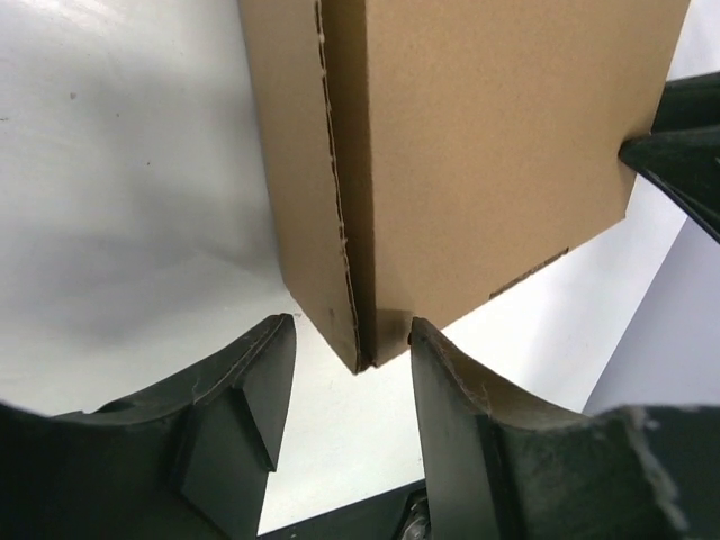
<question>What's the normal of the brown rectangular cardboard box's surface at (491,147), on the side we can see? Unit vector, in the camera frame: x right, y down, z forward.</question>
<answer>x=0.62, y=0.39, z=-0.68</answer>
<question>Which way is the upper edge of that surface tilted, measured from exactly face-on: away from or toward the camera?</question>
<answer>toward the camera</answer>
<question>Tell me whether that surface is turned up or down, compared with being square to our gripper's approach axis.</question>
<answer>up</answer>
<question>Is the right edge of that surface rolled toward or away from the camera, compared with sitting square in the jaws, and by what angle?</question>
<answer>away from the camera by 40°</answer>
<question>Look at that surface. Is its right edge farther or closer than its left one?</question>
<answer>farther</answer>
